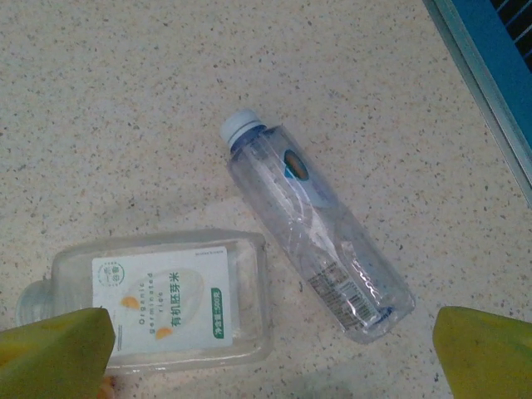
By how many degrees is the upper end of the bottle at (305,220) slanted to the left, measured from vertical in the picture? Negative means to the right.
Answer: 35
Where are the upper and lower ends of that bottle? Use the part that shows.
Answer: (232,115) and (385,333)
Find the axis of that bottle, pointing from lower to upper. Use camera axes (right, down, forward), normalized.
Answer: [-0.55, -0.80, 0.21]
